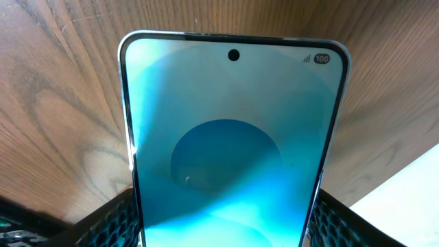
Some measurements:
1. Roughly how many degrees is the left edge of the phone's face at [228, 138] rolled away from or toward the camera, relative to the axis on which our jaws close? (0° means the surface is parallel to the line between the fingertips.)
Away from the camera by 2 degrees.
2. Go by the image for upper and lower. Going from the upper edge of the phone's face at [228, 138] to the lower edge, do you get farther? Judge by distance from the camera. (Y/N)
Y
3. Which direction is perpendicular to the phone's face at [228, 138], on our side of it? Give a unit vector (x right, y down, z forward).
x=-0.05, y=0.34, z=-0.94
